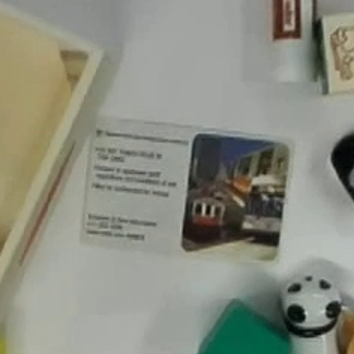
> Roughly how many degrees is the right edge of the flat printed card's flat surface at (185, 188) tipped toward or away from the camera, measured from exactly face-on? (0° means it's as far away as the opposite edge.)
Toward by 3°.
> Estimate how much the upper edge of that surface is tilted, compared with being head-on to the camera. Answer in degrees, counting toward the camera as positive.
6
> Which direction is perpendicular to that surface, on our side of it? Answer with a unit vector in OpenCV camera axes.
(-0.06, 0.10, -0.99)
